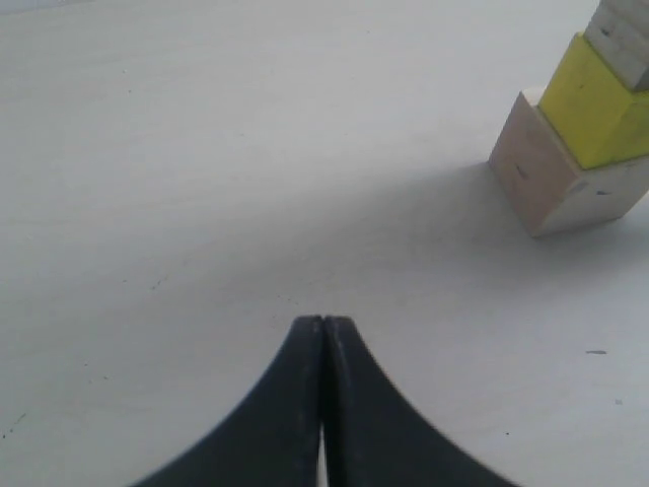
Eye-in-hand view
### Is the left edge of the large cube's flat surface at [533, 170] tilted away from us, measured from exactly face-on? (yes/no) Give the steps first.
Normal (right, down, forward): [-0.96, 0.23, -0.15]
Result: Yes

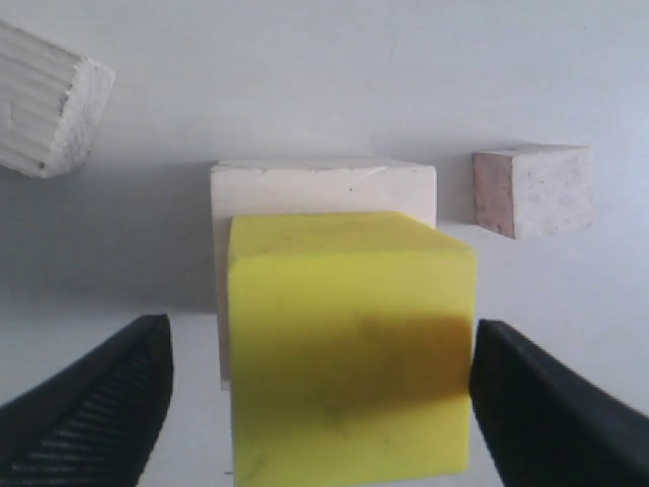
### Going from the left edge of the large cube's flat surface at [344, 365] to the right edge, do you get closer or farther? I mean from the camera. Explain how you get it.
Normal (right, down, forward): [0.16, 0.19, -0.97]
Result: Farther

